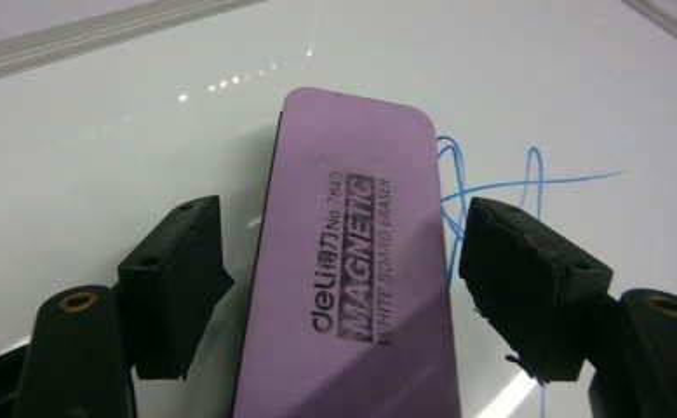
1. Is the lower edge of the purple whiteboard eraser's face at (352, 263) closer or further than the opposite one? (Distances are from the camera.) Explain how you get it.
Normal (right, down, forward): x=0.20, y=-0.43, z=-0.88
Result: closer
